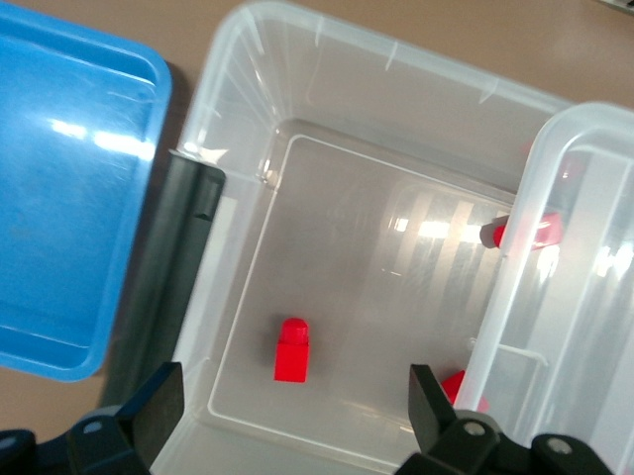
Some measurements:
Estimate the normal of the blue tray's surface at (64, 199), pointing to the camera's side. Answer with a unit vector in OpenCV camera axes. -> (0.01, 0.07, -1.00)
